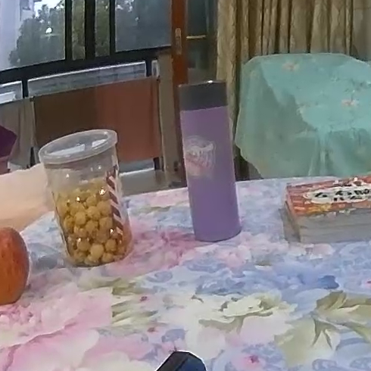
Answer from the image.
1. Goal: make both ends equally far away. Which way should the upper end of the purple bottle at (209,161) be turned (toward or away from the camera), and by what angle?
Turn it 9 degrees away from the camera.
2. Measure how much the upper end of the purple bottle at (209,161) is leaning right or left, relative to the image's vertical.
6 degrees left.
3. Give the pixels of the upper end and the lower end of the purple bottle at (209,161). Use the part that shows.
(202,82) and (219,241)
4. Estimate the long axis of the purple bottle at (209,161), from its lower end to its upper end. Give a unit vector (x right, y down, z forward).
x=-0.14, y=-0.97, z=-0.19
